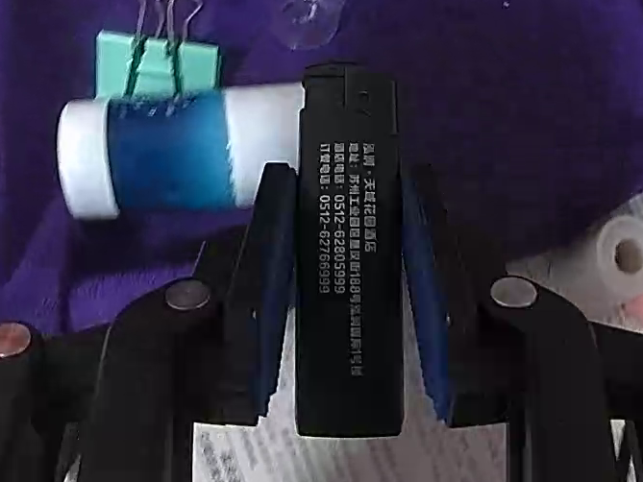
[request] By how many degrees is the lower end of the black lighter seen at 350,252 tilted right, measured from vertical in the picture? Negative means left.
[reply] -1
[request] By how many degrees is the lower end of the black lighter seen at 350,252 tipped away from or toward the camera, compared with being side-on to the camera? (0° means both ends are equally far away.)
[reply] toward by 6 deg
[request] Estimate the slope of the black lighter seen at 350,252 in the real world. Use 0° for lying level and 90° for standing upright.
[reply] 5 deg
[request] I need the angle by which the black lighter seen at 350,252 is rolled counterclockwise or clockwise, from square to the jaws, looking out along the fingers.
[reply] clockwise by 1 deg
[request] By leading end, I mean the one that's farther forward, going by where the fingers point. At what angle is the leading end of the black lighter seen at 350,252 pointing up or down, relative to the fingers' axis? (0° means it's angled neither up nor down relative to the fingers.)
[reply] up by 48 deg
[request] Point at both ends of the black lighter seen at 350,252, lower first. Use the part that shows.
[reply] 348,438 and 352,63
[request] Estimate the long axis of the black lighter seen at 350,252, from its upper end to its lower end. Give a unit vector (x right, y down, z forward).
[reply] x=-0.02, y=0.99, z=-0.11
